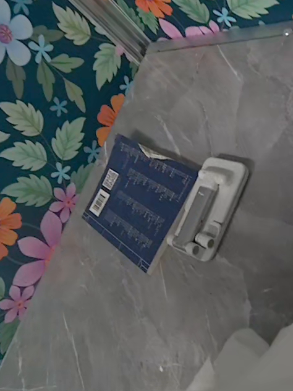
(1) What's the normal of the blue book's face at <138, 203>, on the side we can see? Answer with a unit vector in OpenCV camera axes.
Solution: x=-0.70, y=-0.39, z=-0.60
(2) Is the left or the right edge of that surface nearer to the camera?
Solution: Right.
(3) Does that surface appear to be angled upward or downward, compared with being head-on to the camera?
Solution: Up.
